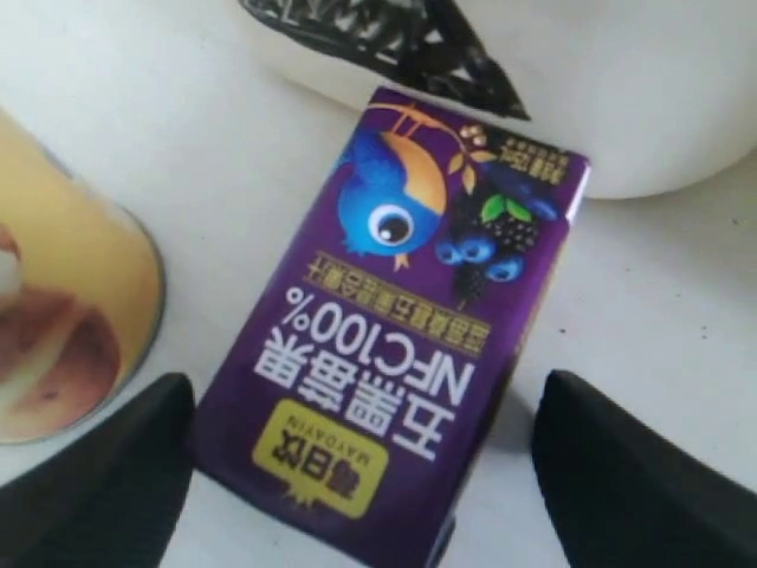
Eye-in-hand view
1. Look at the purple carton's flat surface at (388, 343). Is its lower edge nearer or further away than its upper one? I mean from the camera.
nearer
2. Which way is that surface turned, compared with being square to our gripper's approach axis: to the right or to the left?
left
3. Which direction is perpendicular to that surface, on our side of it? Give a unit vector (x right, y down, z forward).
x=-0.10, y=-0.30, z=-0.95
